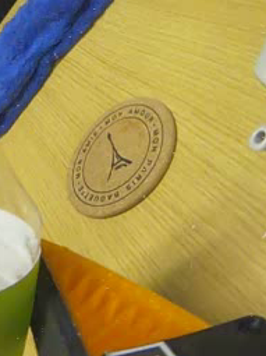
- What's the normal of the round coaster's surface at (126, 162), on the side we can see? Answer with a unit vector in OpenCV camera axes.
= [-0.60, -0.37, -0.71]
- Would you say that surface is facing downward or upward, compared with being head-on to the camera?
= Upward
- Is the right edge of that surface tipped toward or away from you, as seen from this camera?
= Toward me
